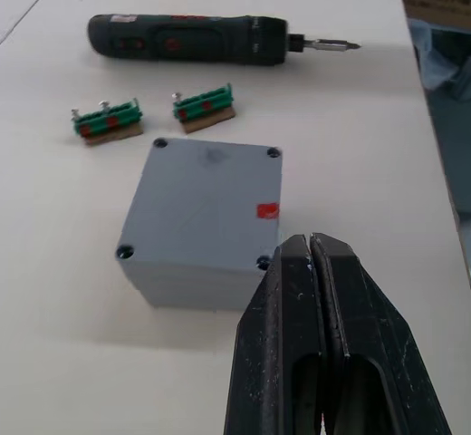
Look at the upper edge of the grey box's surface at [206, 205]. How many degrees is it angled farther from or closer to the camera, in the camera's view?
farther from the camera by 37°

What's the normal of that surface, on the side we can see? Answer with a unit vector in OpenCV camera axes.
x=-0.02, y=-0.57, z=-0.82

